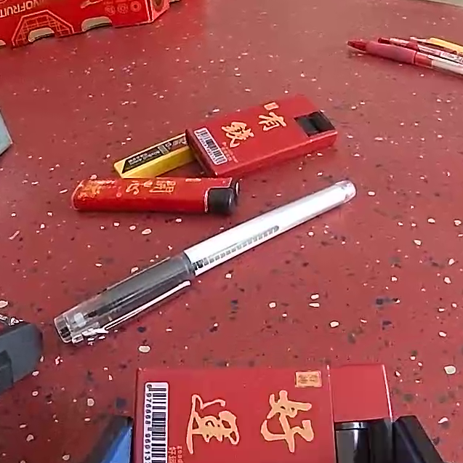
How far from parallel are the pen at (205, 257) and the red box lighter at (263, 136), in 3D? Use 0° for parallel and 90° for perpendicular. 7°
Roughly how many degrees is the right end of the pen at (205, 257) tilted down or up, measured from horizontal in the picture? 27° up
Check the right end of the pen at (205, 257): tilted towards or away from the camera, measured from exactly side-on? away
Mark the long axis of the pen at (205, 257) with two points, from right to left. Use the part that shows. (353, 184) and (60, 336)
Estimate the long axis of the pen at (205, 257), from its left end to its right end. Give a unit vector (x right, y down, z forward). (0.84, -0.41, 0.35)
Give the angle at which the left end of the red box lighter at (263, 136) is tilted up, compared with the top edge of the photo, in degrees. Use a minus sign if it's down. -16
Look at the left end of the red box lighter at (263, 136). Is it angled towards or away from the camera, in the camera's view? towards
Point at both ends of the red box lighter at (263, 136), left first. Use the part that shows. (192, 158) and (334, 117)
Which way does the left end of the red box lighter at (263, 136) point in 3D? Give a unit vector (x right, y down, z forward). (-0.90, 0.34, -0.27)
